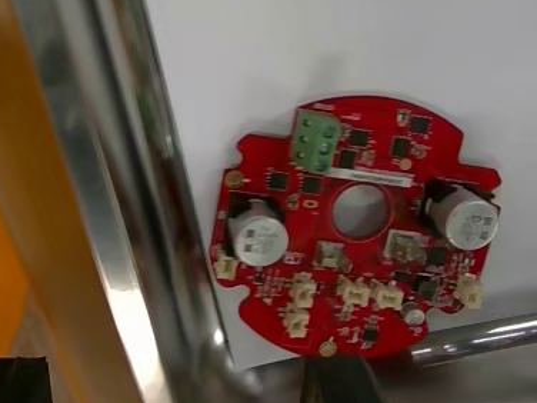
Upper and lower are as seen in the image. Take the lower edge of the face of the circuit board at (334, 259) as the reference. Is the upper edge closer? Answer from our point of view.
Yes.
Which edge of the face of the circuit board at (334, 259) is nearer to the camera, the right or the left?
Left.
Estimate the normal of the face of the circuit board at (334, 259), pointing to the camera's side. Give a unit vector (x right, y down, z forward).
(0.19, 0.35, -0.92)
